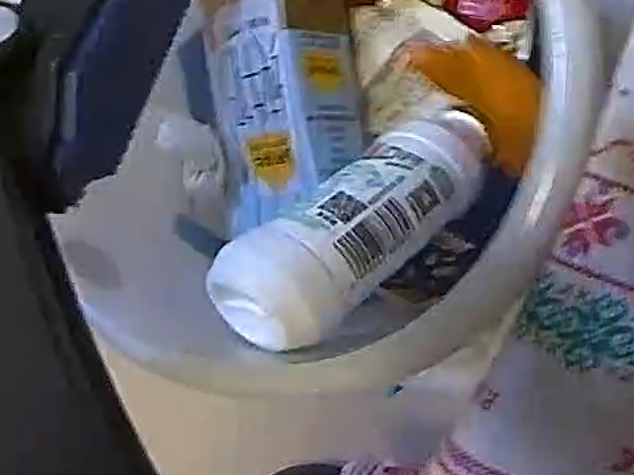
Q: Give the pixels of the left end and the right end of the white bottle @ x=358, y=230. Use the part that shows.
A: x=233, y=328 and x=479, y=123
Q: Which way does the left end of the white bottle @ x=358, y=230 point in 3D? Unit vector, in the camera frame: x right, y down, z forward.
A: x=-0.69, y=0.61, z=-0.38
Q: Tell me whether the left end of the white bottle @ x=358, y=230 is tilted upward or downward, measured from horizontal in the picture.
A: Downward
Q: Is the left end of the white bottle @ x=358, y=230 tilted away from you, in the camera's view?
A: No
